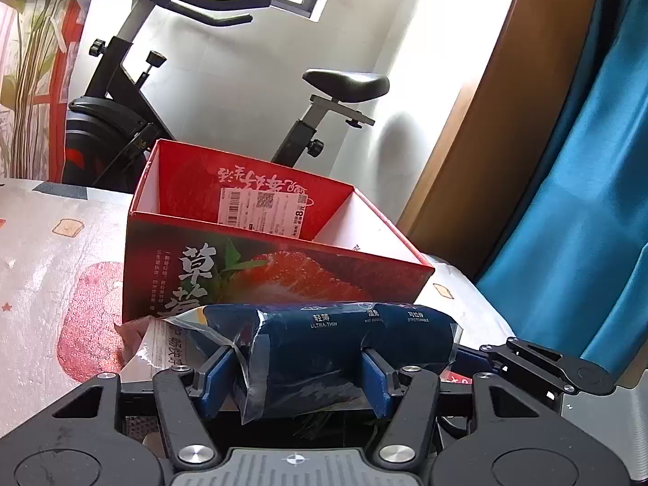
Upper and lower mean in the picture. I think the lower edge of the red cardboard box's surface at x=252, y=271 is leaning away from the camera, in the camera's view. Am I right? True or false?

true

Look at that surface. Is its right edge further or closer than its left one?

further

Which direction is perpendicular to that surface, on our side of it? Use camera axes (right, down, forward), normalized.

x=0.32, y=0.51, z=-0.80

